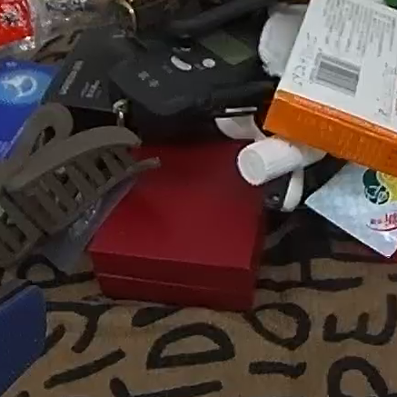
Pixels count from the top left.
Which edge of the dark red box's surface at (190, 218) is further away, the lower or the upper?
upper

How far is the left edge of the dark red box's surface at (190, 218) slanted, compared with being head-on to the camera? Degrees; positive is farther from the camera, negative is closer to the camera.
5

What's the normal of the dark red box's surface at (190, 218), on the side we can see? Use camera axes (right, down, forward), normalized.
(-0.06, -0.68, -0.73)

